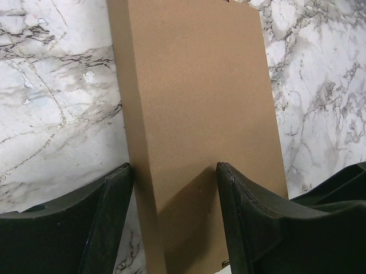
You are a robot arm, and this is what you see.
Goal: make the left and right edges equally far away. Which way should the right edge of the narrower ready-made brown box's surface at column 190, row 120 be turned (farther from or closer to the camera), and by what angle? turn it 36 deg closer to the camera
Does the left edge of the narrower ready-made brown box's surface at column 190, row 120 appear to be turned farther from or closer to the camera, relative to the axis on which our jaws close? closer to the camera
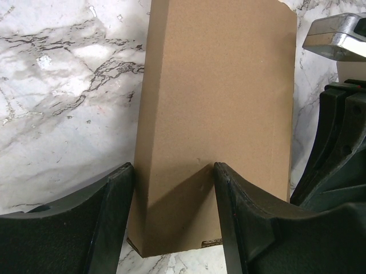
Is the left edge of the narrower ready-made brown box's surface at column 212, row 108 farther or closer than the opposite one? closer
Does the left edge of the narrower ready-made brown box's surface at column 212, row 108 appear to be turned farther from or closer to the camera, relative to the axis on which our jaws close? closer to the camera
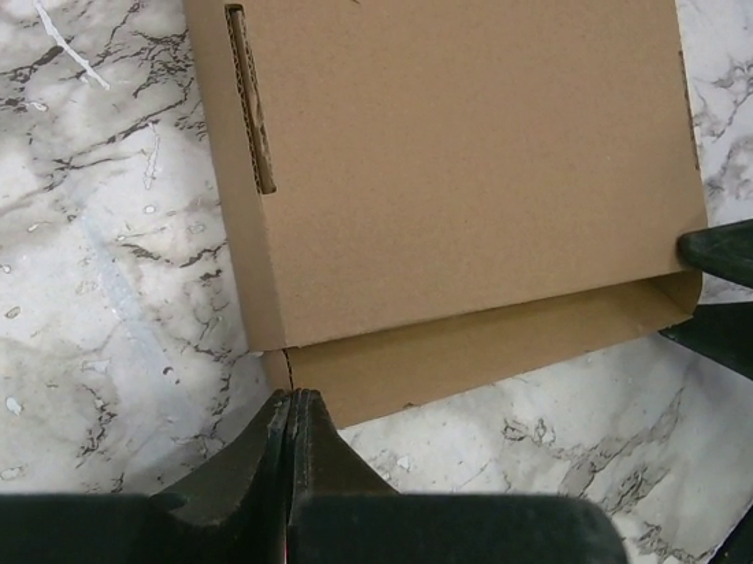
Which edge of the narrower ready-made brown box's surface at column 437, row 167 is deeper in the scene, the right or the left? the right edge
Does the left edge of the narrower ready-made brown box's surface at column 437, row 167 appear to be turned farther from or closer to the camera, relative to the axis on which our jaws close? closer to the camera
